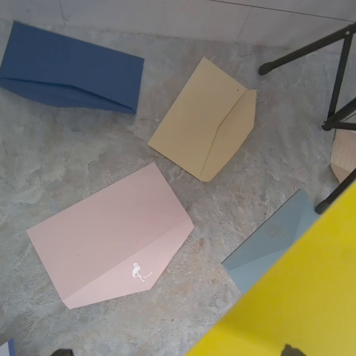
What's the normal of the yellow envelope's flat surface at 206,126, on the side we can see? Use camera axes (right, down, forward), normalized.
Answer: [0.22, -0.37, -0.90]
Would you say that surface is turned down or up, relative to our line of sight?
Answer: up
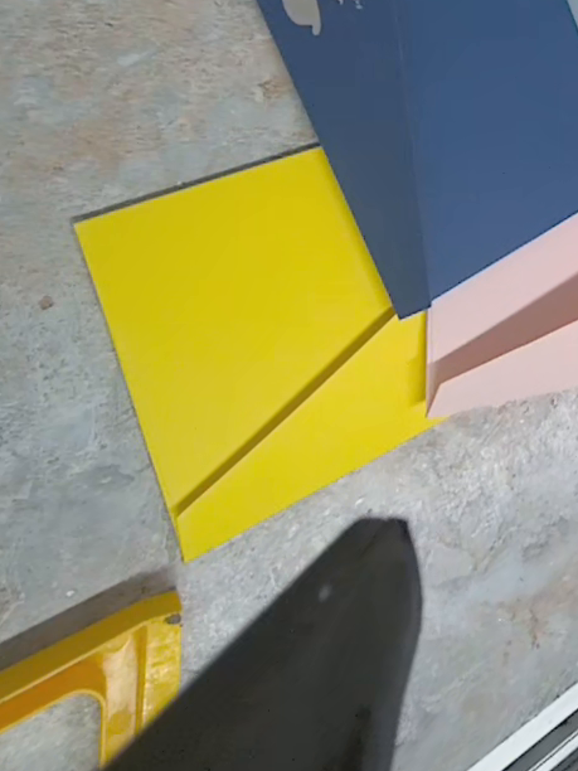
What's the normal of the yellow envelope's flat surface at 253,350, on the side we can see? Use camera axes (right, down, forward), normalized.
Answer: [0.24, 0.21, -0.95]
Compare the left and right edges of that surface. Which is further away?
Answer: right
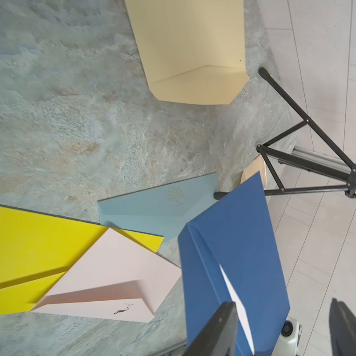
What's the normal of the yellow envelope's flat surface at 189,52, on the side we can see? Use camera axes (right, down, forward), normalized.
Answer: [0.59, 0.30, -0.75]
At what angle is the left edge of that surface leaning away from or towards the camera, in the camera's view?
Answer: 39° towards
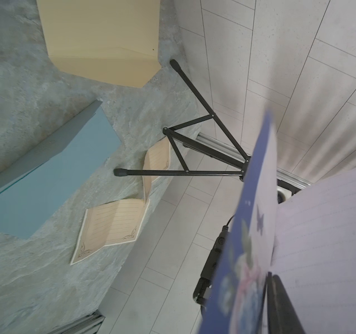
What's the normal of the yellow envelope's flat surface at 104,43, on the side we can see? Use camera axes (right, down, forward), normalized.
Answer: [0.84, 0.38, -0.39]
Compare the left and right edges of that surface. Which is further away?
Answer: right
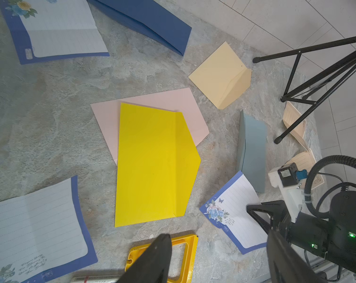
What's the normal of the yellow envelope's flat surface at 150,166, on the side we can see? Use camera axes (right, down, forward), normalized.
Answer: [0.29, -0.24, -0.93]
